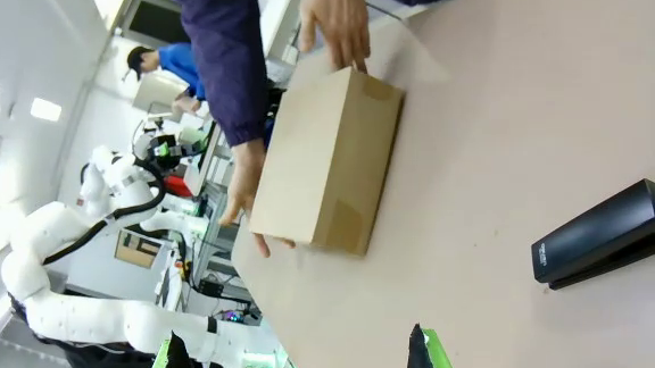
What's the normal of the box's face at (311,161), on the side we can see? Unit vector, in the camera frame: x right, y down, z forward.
[-0.85, -0.27, -0.46]
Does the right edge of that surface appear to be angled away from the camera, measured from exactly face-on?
Nope
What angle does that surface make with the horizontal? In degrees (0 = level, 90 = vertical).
4°
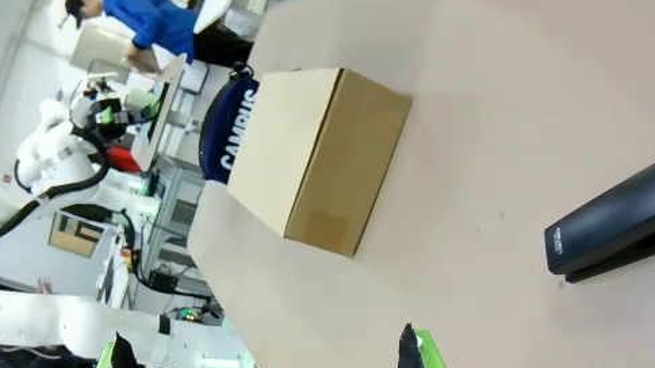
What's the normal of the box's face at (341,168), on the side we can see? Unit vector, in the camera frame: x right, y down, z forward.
[0.43, 0.18, -0.89]
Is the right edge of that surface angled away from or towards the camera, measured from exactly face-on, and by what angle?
27° away from the camera
